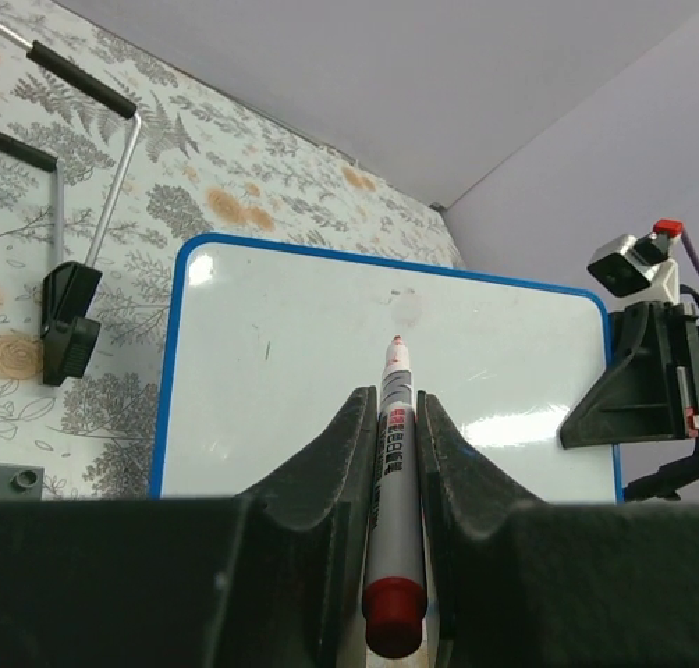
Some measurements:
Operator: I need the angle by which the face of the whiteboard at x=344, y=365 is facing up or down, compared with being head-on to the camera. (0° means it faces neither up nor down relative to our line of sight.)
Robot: 10° up
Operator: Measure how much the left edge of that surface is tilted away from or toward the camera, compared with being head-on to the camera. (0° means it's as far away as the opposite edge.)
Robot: 18° toward
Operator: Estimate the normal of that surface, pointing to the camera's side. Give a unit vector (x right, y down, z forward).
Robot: [0.31, -0.22, -0.93]
